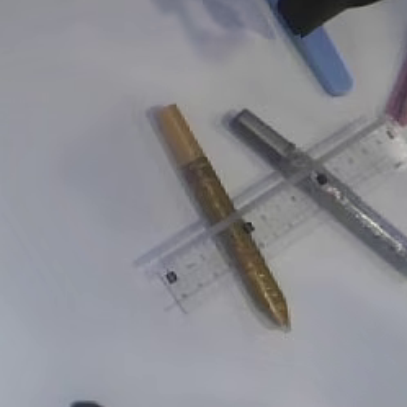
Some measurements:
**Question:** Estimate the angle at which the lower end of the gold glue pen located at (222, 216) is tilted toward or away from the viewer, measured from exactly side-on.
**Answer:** 0 deg.

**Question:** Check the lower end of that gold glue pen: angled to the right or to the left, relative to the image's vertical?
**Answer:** To the right.

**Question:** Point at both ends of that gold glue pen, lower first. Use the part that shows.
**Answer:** (286, 329) and (162, 109)

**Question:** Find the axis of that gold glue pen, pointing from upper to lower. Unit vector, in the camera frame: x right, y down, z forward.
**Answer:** x=0.47, y=0.88, z=-0.03

